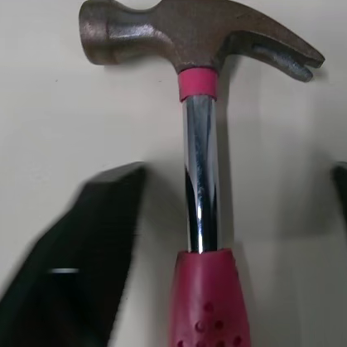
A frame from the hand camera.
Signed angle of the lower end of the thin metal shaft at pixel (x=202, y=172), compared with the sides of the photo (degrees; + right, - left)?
1
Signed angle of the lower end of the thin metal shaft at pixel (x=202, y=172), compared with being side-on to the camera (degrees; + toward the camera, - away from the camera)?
5
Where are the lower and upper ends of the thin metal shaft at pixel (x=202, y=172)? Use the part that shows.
(x=204, y=252) and (x=200, y=95)
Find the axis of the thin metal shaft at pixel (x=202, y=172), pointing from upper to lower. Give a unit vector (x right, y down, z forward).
(0.01, 1.00, -0.09)
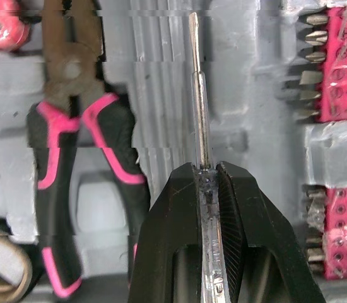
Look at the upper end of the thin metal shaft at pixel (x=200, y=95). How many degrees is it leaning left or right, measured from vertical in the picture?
5 deg left
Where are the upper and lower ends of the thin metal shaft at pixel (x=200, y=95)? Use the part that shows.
(x=193, y=12) and (x=206, y=169)
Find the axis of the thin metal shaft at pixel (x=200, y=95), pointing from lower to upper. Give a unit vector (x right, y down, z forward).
(-0.09, -0.99, -0.05)
